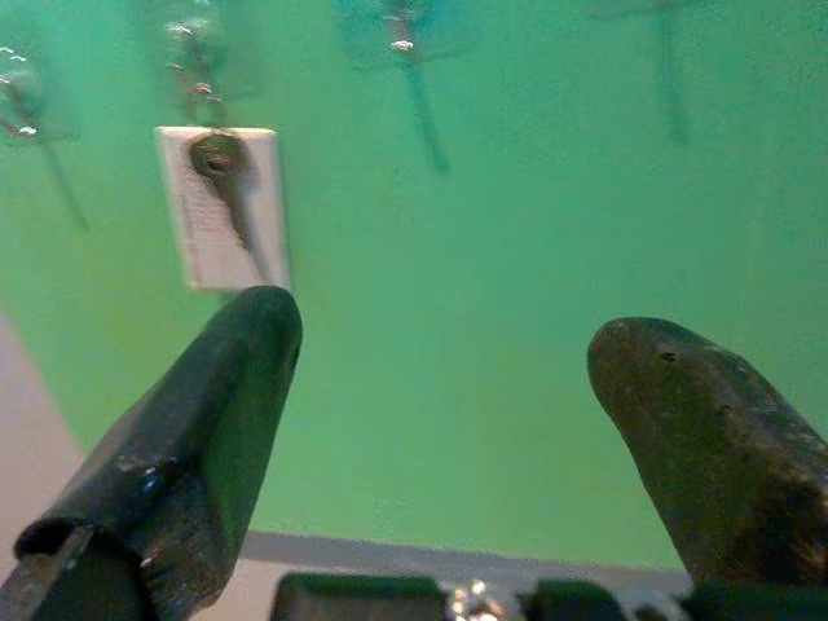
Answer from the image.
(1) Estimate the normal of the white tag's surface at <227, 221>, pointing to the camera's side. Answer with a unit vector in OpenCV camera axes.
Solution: [-0.17, 0.44, -0.88]
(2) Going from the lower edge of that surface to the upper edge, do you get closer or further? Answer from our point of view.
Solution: closer
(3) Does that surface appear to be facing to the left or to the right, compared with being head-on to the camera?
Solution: left
